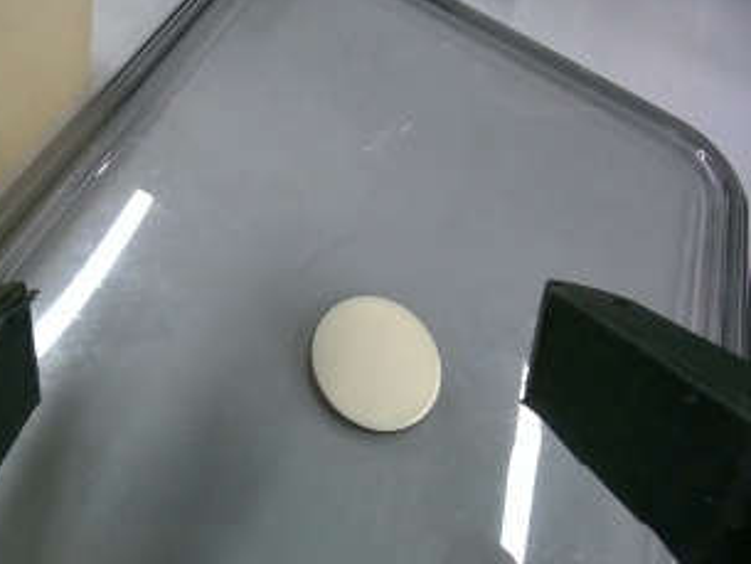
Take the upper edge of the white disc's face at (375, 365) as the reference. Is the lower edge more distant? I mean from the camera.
No
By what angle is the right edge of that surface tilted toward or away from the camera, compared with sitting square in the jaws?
11° away
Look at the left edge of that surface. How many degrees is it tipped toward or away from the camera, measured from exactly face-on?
26° toward
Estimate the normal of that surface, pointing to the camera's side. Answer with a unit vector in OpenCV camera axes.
(0.42, -0.37, -0.83)
